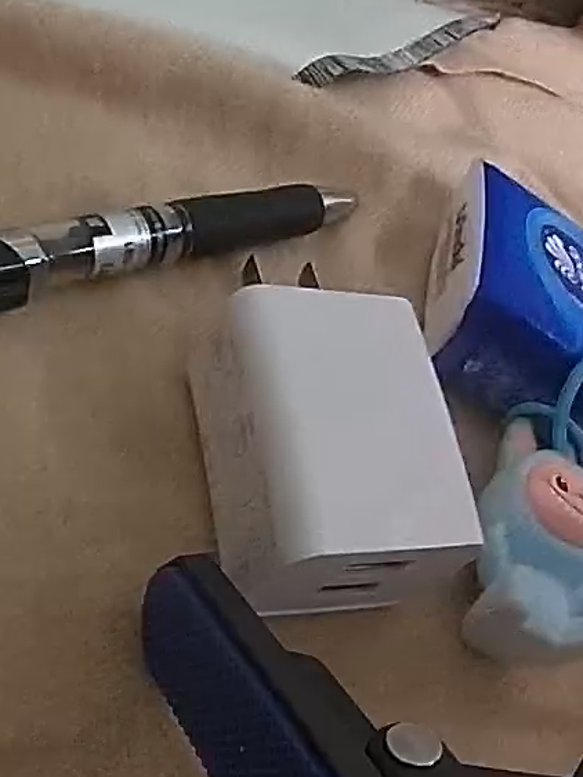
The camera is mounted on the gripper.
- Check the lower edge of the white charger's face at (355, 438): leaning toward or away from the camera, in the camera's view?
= toward
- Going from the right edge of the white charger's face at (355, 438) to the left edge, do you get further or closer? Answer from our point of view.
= closer
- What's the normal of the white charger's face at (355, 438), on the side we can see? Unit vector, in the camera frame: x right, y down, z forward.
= [0.48, -0.52, -0.71]
